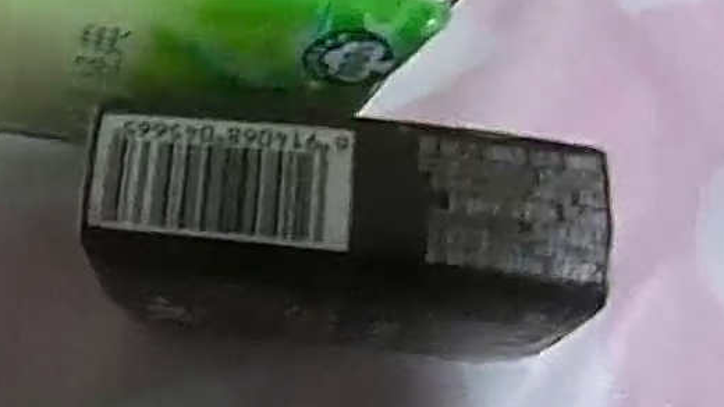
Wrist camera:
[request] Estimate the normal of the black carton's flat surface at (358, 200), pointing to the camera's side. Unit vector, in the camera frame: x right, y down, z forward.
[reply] (0.12, -0.31, -0.94)
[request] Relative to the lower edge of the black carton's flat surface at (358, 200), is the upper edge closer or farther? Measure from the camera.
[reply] farther
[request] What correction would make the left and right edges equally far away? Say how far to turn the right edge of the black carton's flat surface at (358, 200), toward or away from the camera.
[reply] turn it 7 deg toward the camera
